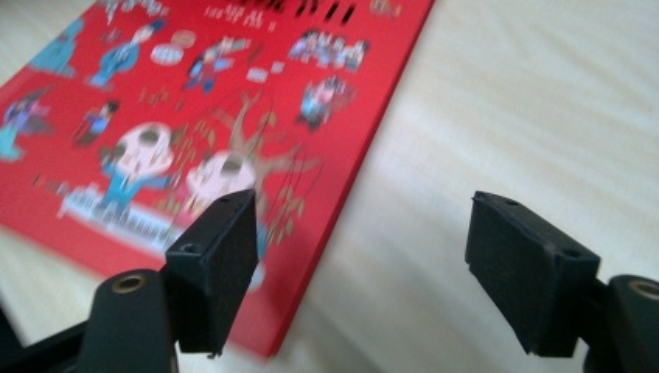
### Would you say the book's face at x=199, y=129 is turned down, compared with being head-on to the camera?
No.

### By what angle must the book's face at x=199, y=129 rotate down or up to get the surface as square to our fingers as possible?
Turn it 43 degrees down.

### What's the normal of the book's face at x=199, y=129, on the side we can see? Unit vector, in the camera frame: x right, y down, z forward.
x=-0.05, y=-0.42, z=-0.91

